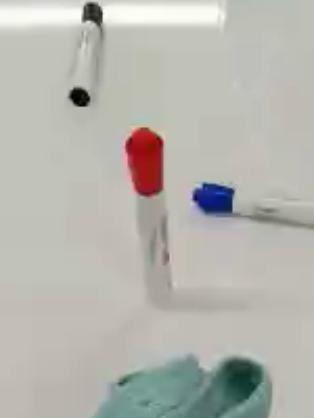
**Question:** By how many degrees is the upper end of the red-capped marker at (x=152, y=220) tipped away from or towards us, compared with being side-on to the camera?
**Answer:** 46 degrees towards us

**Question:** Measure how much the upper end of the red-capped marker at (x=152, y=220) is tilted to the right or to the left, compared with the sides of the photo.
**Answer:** 6 degrees to the left

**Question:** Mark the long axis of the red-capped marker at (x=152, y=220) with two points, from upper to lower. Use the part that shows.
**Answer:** (x=143, y=128) and (x=160, y=302)

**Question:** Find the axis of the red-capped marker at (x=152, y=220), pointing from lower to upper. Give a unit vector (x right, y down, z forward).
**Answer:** [-0.06, -0.72, -0.69]

